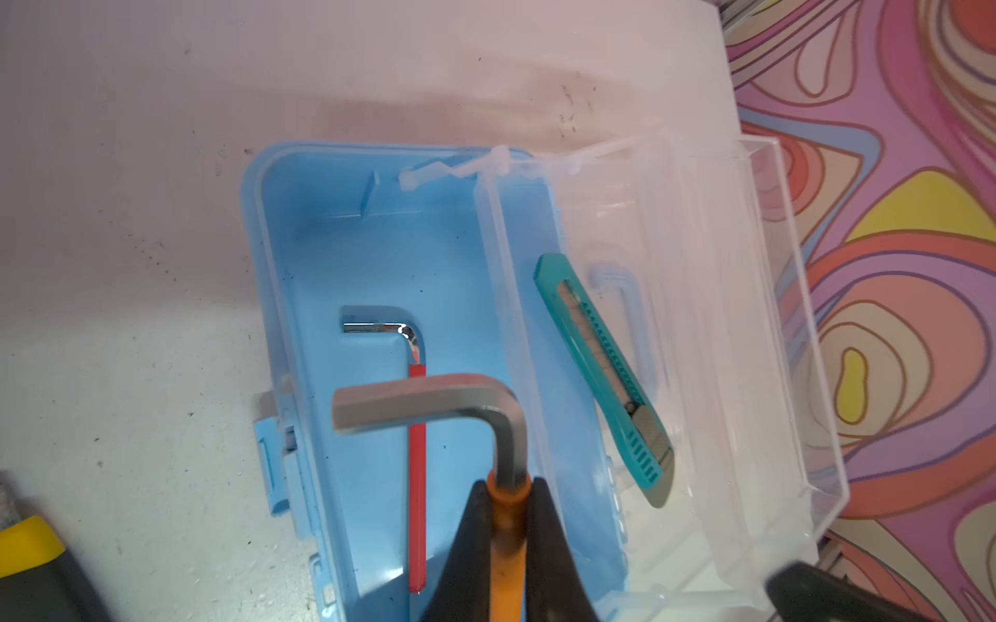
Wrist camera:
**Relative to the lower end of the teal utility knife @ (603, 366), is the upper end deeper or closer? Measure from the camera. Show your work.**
Ends: upper (545, 254); lower (673, 501)
Axis, lower to upper (right, down, forward): (-0.50, -0.85, -0.16)
Result: closer

